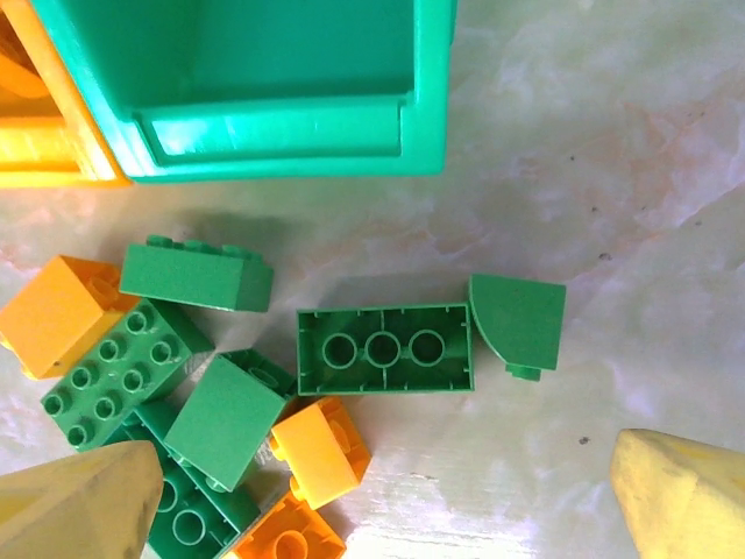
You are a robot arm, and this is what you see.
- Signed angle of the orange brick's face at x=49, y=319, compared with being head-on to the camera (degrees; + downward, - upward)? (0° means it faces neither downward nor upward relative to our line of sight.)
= -3
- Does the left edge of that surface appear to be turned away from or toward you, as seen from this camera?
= away
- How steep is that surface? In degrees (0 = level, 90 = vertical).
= 1 deg
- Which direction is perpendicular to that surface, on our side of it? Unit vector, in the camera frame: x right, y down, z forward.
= [-0.15, -0.11, -0.98]
